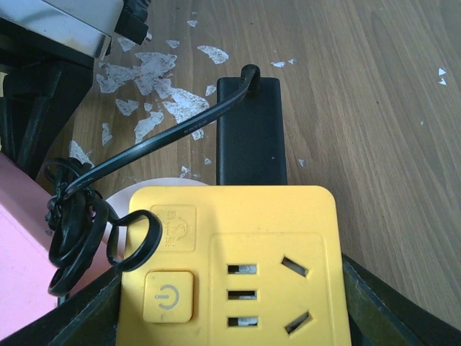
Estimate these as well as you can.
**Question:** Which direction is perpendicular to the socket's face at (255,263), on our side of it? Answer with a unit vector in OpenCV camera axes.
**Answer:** x=0.02, y=-0.30, z=-0.95

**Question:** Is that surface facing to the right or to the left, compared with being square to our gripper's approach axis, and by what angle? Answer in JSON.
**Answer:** {"direction": "right", "degrees": 3}

